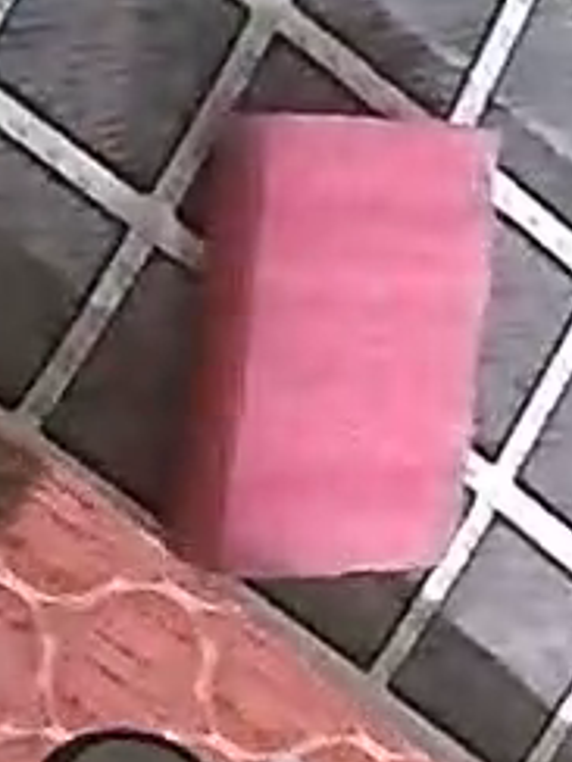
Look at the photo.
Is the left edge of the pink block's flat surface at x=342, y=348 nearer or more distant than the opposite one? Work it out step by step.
Normal (right, down, forward): (0.48, 0.10, -0.87)
Result: Nearer.
